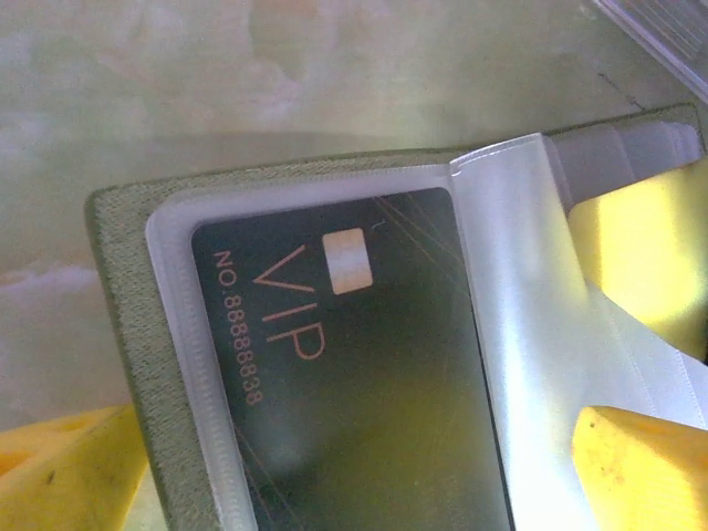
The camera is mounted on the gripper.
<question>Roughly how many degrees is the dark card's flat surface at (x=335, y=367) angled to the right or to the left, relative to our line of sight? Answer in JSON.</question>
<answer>{"direction": "right", "degrees": 30}</answer>
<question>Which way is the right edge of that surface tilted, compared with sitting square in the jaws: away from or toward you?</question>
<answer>away</answer>
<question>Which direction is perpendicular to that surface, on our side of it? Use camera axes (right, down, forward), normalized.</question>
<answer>x=0.53, y=-0.08, z=-0.85</answer>
